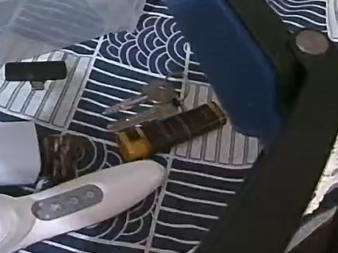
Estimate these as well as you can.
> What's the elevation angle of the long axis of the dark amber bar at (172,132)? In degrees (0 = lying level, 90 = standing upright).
1 degree
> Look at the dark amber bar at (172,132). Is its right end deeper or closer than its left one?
deeper
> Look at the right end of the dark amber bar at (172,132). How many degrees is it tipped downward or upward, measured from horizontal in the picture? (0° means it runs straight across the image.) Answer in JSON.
{"direction": "up", "degrees": 20}
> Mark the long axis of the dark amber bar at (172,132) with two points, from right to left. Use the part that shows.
(224,111) and (118,150)
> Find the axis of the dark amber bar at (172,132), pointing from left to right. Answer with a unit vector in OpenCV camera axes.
(0.81, -0.26, 0.53)
